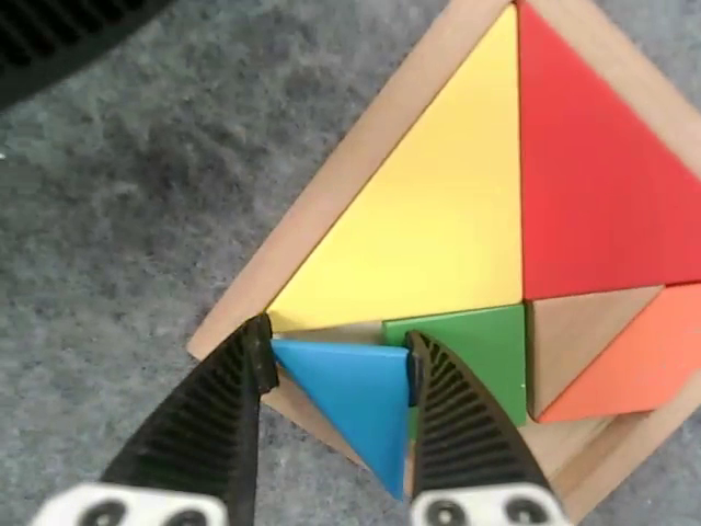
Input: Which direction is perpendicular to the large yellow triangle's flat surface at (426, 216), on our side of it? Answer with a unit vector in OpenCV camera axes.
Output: x=0.07, y=0.27, z=-0.96
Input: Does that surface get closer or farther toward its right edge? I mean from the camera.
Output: Farther
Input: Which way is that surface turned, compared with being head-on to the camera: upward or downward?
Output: Downward
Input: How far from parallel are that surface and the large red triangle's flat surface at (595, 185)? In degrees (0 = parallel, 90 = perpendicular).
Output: 1 degree
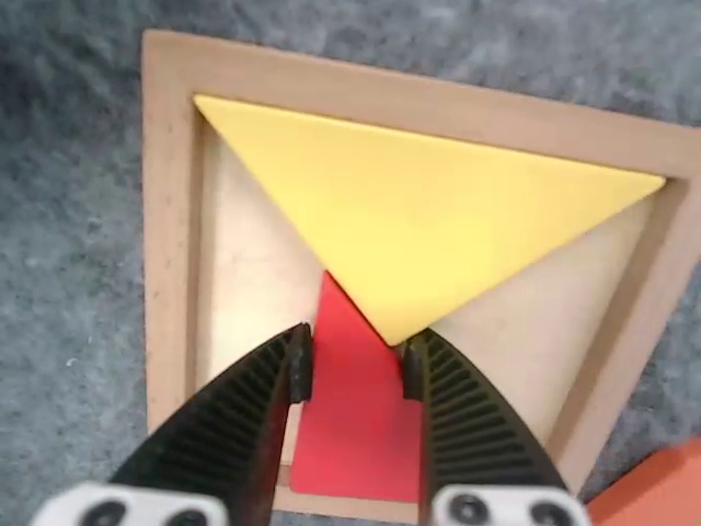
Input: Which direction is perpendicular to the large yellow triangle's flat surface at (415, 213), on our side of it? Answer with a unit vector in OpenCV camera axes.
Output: x=-0.01, y=0.41, z=-0.91
